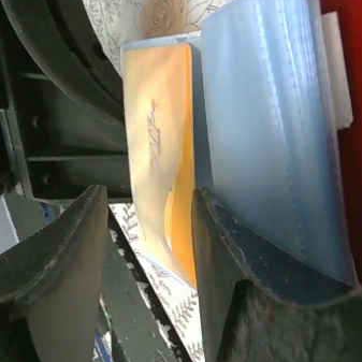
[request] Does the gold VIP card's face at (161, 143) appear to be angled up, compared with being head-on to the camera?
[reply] no
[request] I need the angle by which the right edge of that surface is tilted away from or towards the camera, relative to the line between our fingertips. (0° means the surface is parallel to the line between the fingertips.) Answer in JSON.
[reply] {"direction": "towards", "degrees": 50}
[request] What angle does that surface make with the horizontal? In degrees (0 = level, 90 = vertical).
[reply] 9°
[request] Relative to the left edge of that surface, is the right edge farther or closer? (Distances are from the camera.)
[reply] closer
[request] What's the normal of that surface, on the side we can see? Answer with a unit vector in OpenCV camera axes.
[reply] [-0.73, 0.17, -0.66]
